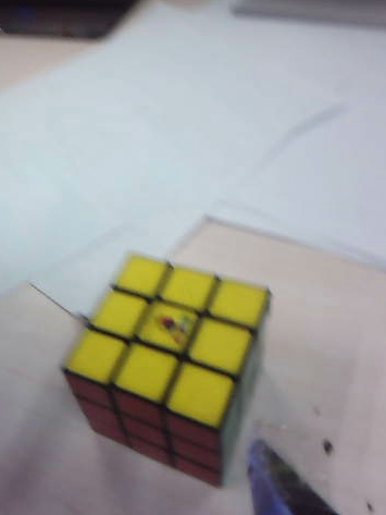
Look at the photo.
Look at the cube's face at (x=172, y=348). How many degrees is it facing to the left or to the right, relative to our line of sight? 5° to the left
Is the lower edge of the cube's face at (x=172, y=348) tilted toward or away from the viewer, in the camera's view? toward the viewer
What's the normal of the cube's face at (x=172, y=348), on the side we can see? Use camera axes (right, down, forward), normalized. x=-0.05, y=-0.65, z=-0.76
